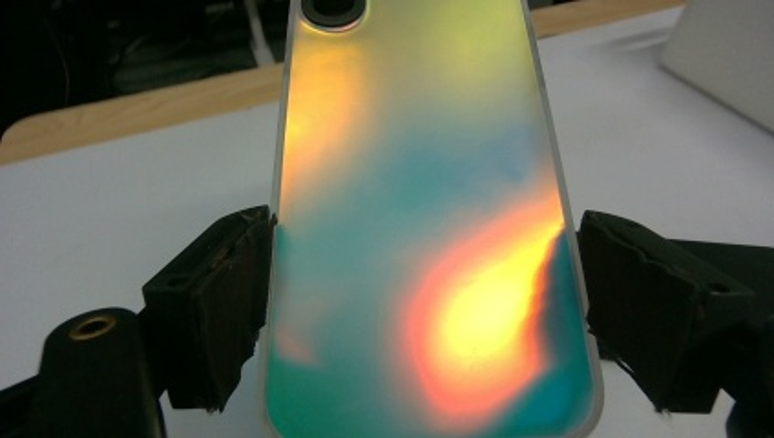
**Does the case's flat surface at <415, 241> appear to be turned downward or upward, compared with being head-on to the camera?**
upward

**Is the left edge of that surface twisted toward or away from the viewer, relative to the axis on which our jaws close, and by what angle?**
away from the viewer by 2 degrees

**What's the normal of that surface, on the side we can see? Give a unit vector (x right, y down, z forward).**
x=-0.04, y=-0.20, z=-0.98

